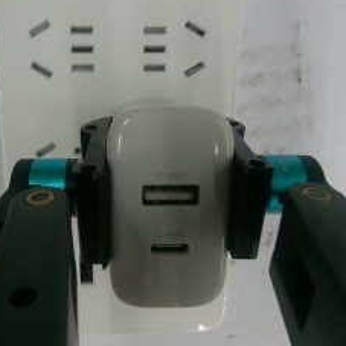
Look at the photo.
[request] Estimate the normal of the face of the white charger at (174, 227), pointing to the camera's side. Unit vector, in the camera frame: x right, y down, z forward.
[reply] (0.11, 0.24, -0.97)
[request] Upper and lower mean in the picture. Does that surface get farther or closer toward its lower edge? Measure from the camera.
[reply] Farther.
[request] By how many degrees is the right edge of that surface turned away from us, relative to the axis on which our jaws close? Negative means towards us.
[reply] -1
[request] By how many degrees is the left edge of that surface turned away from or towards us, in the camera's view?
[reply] Towards us by 7 degrees.
